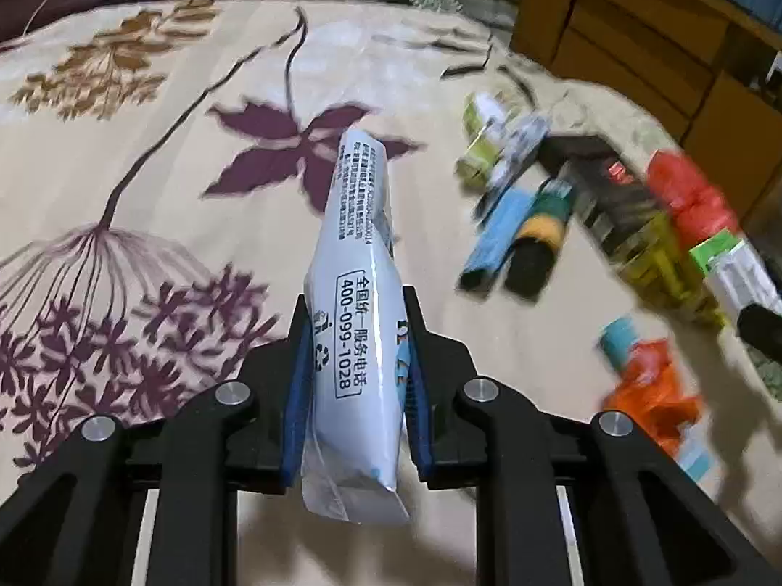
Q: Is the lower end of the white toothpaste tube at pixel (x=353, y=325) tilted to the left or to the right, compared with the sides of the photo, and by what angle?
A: To the left by 2 deg
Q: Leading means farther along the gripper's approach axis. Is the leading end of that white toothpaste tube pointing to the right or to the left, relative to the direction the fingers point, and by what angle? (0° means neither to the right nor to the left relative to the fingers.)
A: To the right by 2 deg
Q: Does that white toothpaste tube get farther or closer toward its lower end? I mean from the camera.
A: Closer
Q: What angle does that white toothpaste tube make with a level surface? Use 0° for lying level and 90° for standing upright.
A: 1 deg
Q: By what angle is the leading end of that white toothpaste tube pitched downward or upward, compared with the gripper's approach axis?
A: Upward by 28 deg
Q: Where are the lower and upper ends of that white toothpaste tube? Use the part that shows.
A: (x=345, y=523) and (x=361, y=124)
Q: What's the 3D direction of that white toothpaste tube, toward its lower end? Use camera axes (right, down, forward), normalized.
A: (0.02, 0.82, -0.57)
